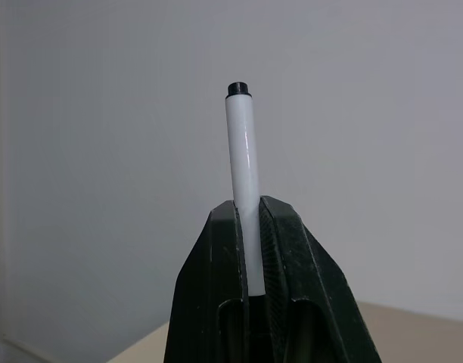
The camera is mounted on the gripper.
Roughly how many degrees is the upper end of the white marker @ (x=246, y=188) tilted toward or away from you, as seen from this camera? Away from me by 17°.
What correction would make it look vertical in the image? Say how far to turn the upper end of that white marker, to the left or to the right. Turn it to the right by 5°.
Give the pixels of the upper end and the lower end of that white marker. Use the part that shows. (x=236, y=82) and (x=256, y=295)
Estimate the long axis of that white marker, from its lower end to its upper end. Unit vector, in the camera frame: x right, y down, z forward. (-0.07, -0.96, 0.29)
